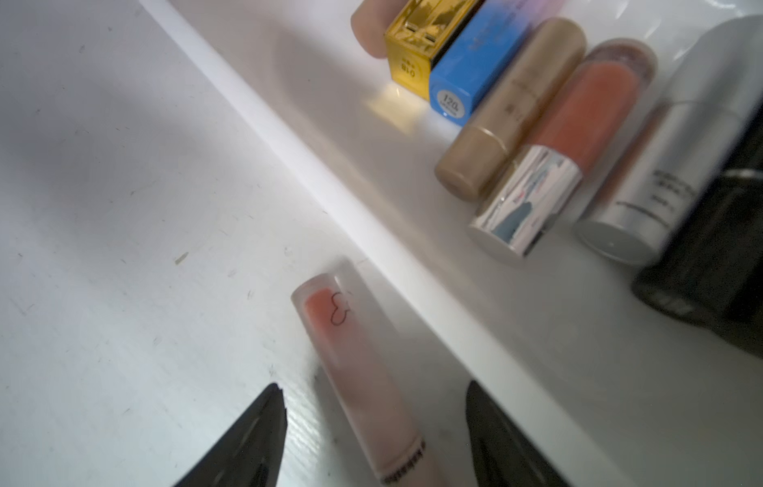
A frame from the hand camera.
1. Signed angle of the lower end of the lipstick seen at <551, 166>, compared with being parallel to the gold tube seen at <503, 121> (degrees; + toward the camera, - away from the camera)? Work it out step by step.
Ends: lower <490, 254>; upper <637, 41>
Axis, upper to lower (right, down, forward): [-0.60, 0.80, -0.02]
Other ends: lower <452, 193>; upper <574, 23>
Other axis, upper to lower: [-0.60, 0.79, 0.06]
Result: 4
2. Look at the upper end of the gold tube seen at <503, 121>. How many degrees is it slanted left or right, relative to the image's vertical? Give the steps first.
Ends: upper <574, 23>; lower <452, 193>
Result: right by 36 degrees
